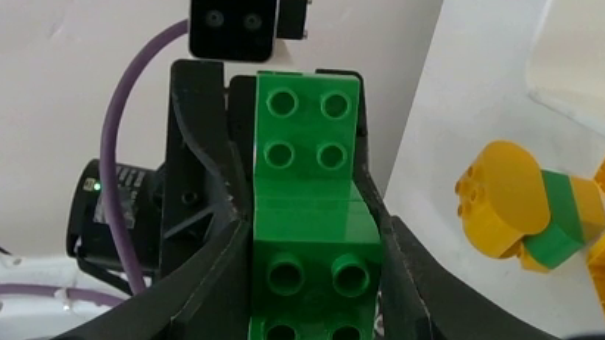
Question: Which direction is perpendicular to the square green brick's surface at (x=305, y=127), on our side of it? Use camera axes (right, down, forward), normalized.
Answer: x=0.03, y=0.02, z=-1.00

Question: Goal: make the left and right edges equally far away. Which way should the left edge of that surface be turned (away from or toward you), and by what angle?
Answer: turn it 2 deg away from me

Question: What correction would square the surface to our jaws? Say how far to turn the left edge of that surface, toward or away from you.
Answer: turn it 6 deg away from me

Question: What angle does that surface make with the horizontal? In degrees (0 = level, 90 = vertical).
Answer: 83 deg

